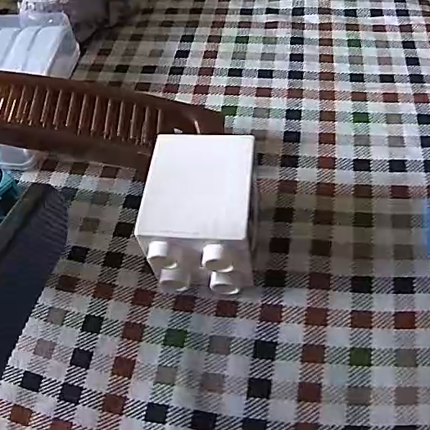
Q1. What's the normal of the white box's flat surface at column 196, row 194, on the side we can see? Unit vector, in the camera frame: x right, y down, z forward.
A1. x=-0.12, y=-0.53, z=-0.84

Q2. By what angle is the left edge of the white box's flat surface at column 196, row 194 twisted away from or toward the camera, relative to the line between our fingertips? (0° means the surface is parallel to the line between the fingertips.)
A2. away from the camera by 5 degrees

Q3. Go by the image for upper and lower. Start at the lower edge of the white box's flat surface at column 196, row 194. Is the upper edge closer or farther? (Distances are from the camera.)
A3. farther

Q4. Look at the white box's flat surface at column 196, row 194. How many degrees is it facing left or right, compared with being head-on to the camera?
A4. left by 10 degrees

